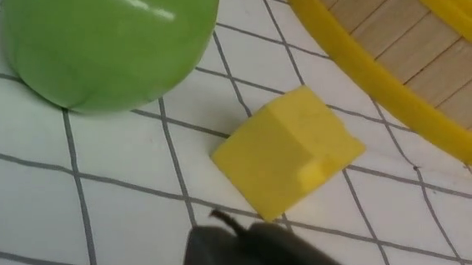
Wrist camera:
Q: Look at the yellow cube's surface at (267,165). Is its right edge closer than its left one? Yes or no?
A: yes
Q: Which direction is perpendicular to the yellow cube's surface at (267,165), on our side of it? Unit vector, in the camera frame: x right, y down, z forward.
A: (-0.42, 0.28, -0.87)
